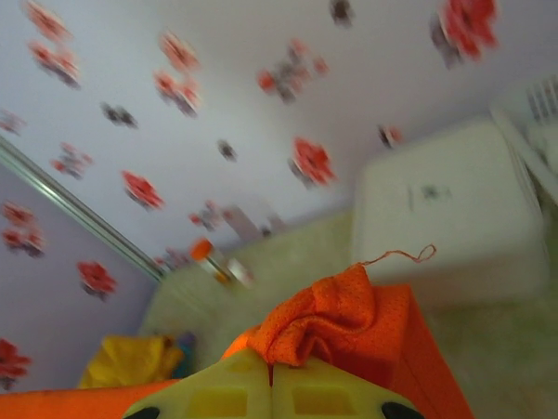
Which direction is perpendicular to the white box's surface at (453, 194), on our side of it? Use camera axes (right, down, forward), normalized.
[-0.56, -0.66, -0.50]
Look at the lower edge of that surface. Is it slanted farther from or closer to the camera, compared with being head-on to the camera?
closer
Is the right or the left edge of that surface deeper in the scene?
left
